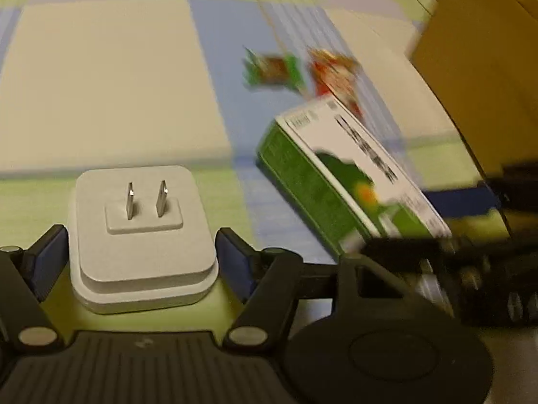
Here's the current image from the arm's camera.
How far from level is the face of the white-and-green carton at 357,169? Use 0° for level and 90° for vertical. 5°
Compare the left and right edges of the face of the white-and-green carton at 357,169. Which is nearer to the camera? The left edge
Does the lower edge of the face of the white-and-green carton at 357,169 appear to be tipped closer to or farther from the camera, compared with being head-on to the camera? Closer to the camera
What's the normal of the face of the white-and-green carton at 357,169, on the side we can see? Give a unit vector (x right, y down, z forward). [0.26, -0.49, -0.83]
